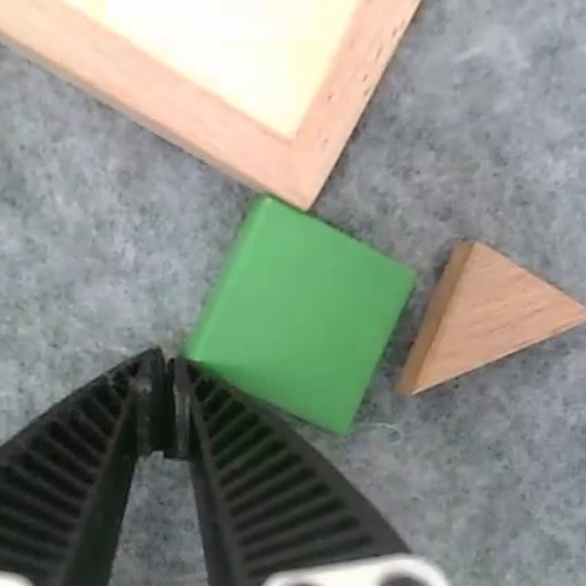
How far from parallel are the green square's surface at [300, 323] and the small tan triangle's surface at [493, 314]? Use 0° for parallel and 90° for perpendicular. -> 2 deg
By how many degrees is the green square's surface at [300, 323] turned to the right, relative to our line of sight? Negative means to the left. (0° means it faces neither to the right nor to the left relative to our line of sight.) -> 18
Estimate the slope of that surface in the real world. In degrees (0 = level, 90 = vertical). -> 2 deg
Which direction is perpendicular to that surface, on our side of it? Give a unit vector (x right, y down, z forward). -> x=0.30, y=0.08, z=-0.95
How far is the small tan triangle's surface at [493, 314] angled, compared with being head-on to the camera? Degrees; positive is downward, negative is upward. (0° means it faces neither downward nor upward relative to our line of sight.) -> 4
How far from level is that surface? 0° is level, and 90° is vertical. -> 2 deg
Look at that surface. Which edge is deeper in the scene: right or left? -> the right edge
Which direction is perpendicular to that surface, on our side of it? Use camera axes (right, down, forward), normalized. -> x=0.31, y=0.04, z=-0.95
